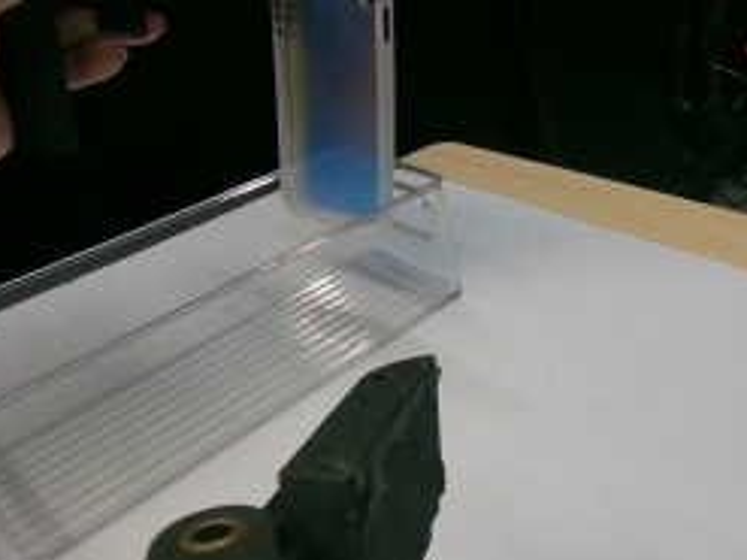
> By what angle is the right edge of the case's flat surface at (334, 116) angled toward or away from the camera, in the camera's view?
Toward by 46°
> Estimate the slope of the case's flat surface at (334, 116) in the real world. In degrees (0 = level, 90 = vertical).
74°
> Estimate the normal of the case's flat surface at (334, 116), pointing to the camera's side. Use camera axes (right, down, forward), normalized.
x=-0.68, y=0.27, z=-0.69
